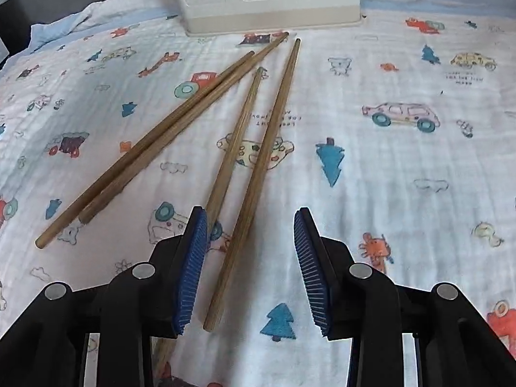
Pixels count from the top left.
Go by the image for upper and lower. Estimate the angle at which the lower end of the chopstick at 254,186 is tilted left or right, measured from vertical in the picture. Left by 17 degrees
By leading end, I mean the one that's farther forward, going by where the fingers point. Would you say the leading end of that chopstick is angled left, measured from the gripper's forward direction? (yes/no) No
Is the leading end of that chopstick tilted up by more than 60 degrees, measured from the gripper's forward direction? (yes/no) No
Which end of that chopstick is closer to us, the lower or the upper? The lower end
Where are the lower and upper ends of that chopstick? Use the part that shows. 207,331 and 299,38
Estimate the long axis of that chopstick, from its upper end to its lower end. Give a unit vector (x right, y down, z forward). [-0.26, 0.86, -0.44]
